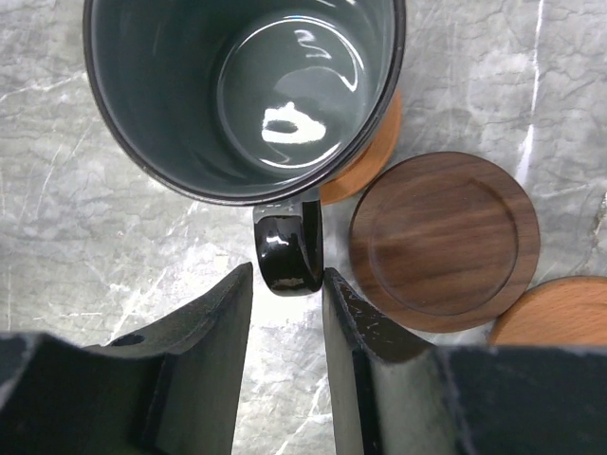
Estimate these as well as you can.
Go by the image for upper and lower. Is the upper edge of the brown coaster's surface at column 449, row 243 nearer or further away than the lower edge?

Nearer.

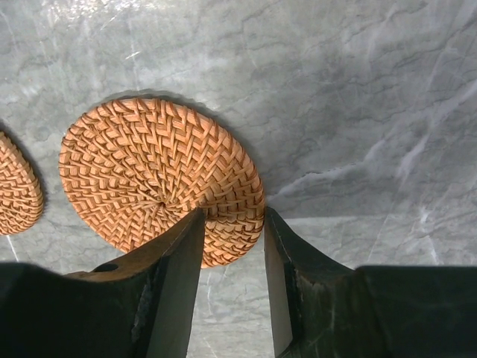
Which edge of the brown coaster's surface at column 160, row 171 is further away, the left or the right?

The left edge.

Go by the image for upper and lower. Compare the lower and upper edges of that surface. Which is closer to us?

The upper edge.

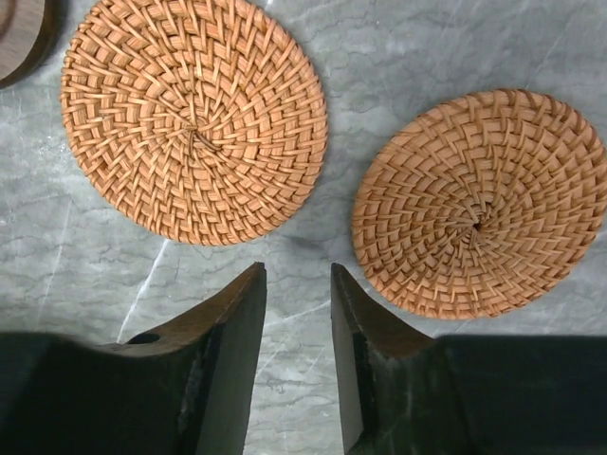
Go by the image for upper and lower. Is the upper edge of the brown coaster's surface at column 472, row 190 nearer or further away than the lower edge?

Nearer.

